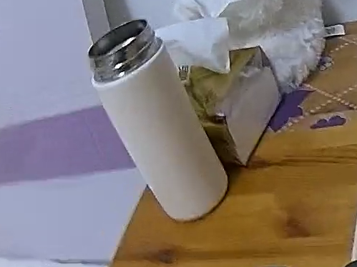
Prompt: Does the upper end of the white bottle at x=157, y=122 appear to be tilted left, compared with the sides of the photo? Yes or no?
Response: yes

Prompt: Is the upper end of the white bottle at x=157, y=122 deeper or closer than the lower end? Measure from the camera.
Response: closer

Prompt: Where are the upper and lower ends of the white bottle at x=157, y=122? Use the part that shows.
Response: x=116, y=26 and x=205, y=214

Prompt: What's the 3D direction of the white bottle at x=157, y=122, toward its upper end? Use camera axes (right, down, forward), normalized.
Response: [-0.41, -0.79, -0.46]

